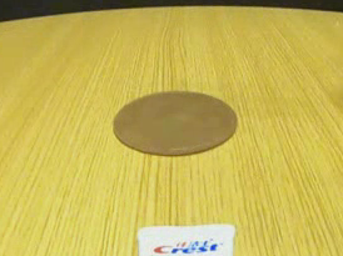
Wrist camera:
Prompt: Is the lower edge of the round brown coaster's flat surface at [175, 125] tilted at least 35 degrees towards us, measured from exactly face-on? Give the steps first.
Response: Normal (right, down, forward): [-0.04, -0.83, -0.55]
Result: yes

